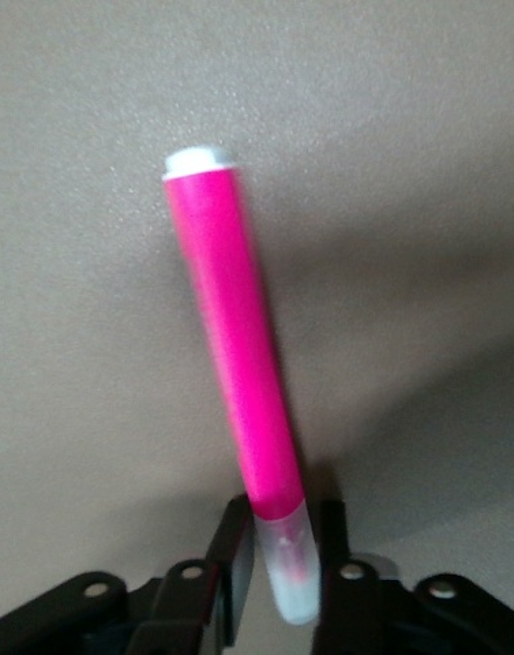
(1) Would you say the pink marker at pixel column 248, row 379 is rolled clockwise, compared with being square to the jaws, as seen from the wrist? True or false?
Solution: False.
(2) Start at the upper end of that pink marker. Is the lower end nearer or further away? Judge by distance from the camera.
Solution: Further away.
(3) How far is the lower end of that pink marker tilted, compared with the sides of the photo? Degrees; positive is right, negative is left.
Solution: 12
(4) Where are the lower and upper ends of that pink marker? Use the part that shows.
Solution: column 302, row 623 and column 197, row 147
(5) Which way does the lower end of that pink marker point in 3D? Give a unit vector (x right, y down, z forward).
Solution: x=0.20, y=0.96, z=0.22
